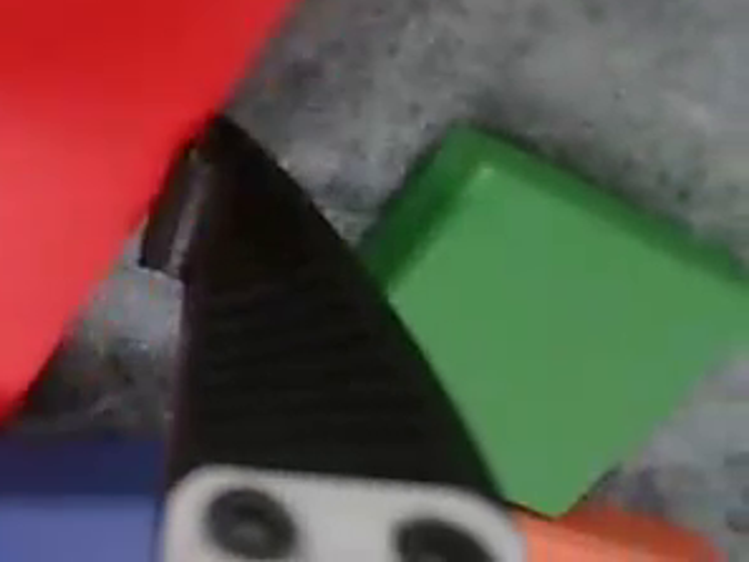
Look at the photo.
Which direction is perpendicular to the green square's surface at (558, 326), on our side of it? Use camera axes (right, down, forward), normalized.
[0.24, 0.63, -0.74]
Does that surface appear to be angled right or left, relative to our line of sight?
right
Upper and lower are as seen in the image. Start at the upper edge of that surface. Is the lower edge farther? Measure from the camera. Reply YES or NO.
YES
